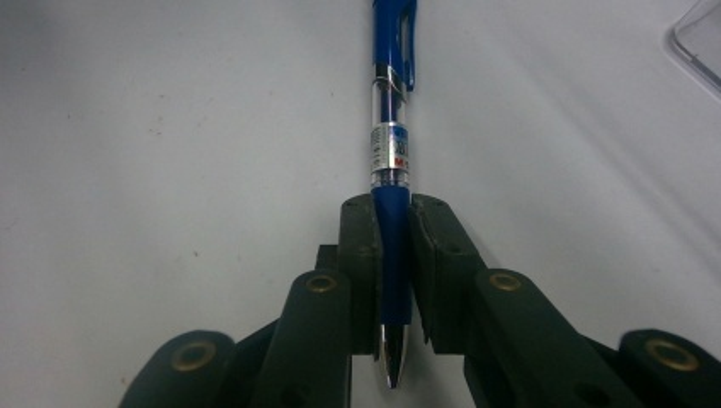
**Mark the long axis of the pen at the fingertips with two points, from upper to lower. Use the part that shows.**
[386, 0] and [397, 388]

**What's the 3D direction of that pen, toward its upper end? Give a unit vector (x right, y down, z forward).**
x=0.00, y=-0.97, z=0.24

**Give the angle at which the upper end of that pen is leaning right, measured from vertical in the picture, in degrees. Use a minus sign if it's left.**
-2

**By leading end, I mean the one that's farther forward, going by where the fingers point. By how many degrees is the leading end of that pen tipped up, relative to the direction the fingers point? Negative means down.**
58

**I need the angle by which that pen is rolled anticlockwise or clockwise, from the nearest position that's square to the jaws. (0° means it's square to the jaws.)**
anticlockwise by 1 degree

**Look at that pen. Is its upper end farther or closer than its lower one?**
farther

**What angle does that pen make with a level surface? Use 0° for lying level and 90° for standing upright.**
3 degrees

